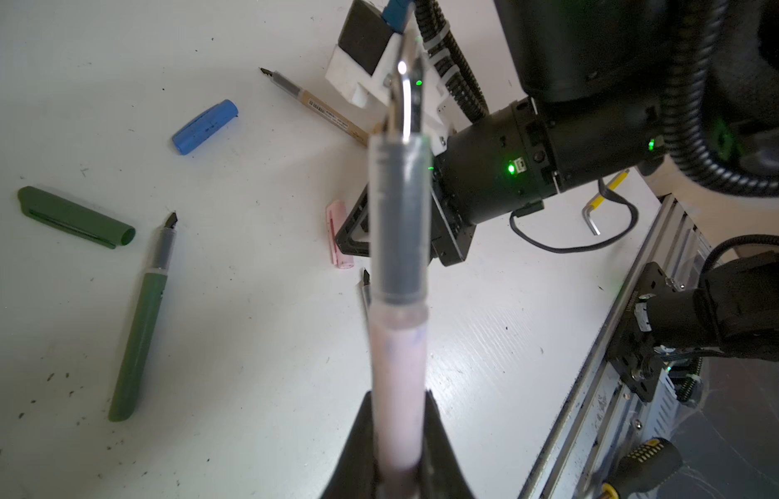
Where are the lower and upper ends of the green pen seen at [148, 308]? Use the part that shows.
[118, 421] and [174, 212]
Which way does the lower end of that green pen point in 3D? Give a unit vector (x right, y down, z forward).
[0.01, 0.94, -0.34]
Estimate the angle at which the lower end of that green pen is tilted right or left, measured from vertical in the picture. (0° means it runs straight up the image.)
15° left
